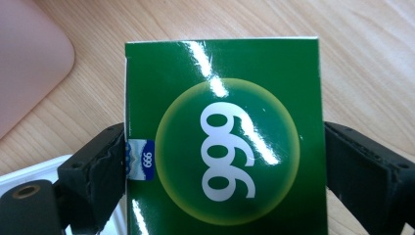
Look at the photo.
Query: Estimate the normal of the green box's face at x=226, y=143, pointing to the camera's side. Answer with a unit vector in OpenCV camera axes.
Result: [-0.03, -0.01, -1.00]
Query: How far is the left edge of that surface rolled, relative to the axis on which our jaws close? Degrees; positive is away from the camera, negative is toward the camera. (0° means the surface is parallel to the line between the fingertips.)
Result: 2
